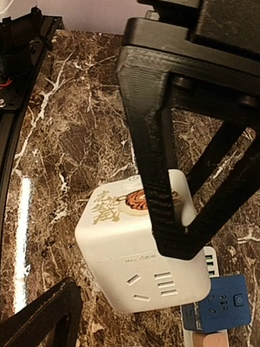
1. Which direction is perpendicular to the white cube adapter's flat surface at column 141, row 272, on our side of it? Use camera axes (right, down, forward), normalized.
x=-0.13, y=0.33, z=-0.93
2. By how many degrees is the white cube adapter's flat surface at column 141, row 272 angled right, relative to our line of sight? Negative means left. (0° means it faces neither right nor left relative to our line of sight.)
-6
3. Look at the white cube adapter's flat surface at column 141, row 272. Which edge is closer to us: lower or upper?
upper
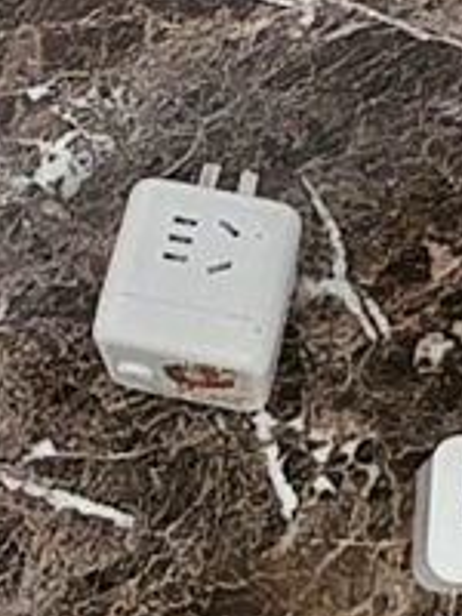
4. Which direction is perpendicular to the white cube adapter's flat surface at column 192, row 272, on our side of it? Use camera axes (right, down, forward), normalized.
x=-0.02, y=-0.34, z=-0.94
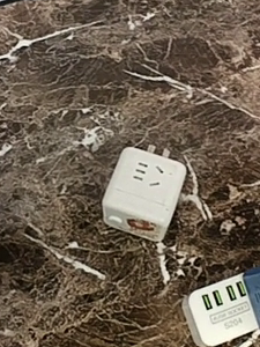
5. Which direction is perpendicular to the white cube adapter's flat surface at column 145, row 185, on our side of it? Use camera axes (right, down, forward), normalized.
x=0.02, y=-0.43, z=-0.90
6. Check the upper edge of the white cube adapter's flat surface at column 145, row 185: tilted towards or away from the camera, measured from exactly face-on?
away
